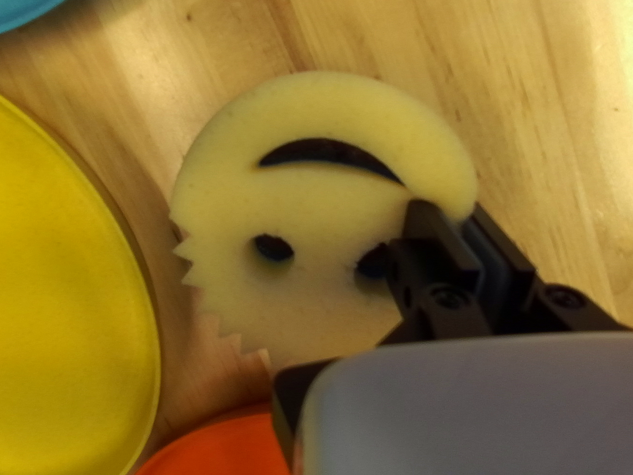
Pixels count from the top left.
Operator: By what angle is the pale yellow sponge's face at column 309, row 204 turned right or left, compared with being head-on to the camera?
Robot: Left by 1 degree
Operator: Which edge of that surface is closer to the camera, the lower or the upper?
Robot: Upper
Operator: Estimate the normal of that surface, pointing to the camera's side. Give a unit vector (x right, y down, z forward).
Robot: x=0.00, y=0.46, z=-0.89
